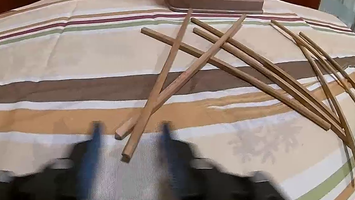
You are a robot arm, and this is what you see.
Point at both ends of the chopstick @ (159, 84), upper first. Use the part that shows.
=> (191, 8) and (123, 160)
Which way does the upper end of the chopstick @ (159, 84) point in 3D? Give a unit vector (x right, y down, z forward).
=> x=0.24, y=-0.72, z=0.66
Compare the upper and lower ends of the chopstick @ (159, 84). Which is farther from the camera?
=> upper
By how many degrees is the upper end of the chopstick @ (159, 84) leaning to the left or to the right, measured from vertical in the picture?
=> right by 24 degrees
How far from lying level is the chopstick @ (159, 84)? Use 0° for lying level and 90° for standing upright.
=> 0 degrees
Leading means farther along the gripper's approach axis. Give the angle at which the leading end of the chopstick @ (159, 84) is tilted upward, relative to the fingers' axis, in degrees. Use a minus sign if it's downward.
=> 29
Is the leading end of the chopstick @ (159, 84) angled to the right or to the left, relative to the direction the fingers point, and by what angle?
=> right by 26 degrees
